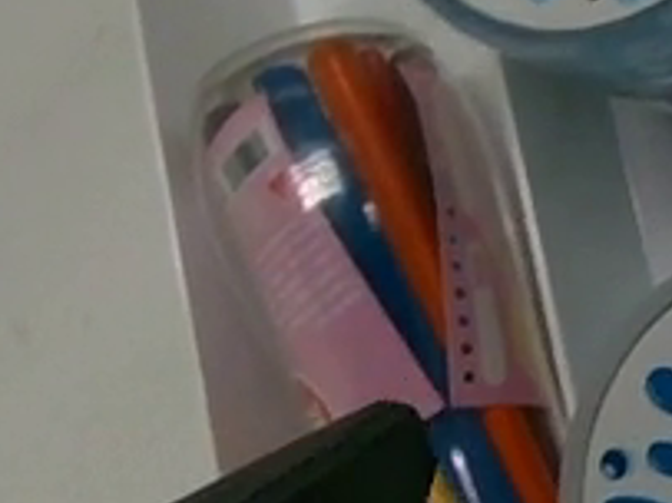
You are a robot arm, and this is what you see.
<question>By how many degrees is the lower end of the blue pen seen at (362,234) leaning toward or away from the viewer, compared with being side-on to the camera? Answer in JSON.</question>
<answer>{"direction": "toward", "degrees": 19}</answer>
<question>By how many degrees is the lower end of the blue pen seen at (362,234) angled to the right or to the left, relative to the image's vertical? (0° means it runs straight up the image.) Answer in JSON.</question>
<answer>{"direction": "right", "degrees": 28}</answer>
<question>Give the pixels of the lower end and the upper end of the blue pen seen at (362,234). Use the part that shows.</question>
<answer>(449,396) and (272,65)</answer>
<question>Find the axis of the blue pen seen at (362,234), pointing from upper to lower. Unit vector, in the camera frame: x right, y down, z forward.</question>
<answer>(0.42, 0.85, -0.31)</answer>
